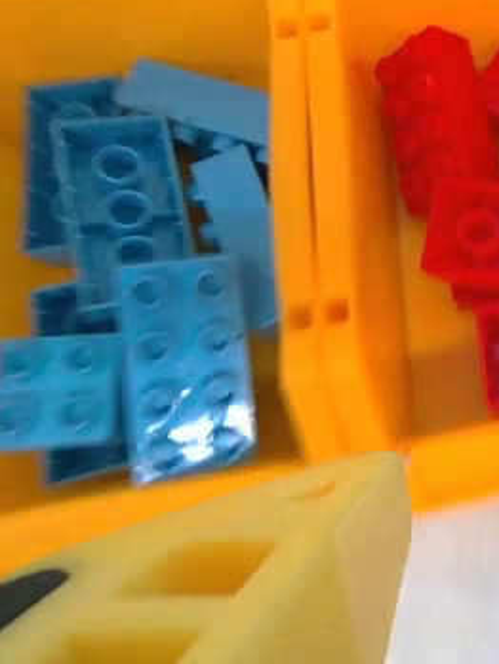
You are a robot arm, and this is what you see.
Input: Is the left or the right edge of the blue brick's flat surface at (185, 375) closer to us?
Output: The right edge.
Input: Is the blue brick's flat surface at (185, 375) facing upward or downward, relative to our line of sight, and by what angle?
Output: 7 degrees downward.
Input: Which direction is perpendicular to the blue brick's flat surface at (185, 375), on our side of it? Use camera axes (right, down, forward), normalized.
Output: x=-0.19, y=0.07, z=-0.98
